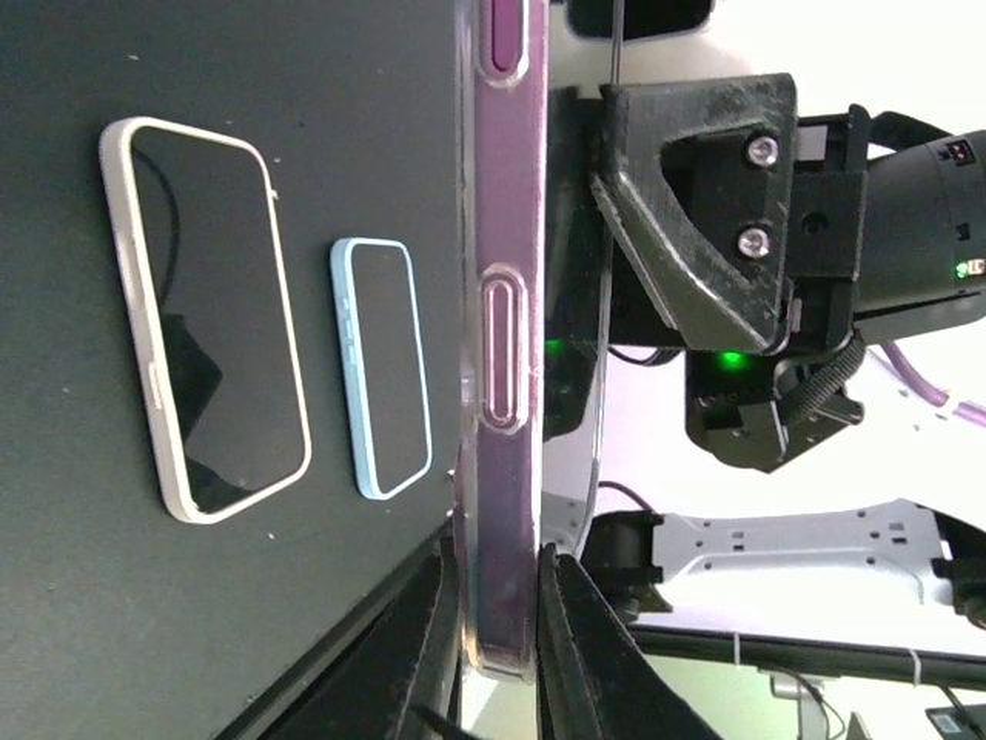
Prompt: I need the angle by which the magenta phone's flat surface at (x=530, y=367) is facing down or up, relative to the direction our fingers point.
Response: up by 12°

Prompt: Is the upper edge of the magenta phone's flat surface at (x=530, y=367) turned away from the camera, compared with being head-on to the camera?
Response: no

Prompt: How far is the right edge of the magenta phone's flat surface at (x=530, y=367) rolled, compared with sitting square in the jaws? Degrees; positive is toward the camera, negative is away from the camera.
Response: 8

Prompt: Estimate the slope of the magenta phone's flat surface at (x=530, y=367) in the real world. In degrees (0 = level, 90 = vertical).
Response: 81°

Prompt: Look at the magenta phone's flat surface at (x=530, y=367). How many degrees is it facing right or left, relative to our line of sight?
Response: left by 6°

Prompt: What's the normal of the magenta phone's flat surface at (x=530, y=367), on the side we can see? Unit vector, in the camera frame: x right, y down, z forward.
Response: x=-0.16, y=0.22, z=-0.96

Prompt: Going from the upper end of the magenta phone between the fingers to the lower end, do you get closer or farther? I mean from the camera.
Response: farther

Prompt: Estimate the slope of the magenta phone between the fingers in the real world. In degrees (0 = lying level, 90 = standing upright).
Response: 8°

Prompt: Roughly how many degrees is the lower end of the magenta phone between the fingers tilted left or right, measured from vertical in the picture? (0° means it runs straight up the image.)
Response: left by 1°

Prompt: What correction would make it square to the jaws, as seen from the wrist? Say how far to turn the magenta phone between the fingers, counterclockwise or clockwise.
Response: turn it counterclockwise by 1°

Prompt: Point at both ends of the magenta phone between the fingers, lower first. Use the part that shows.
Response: (x=497, y=678) and (x=508, y=0)

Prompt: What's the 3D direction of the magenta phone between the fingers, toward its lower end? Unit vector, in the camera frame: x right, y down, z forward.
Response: x=-0.01, y=0.98, z=0.22

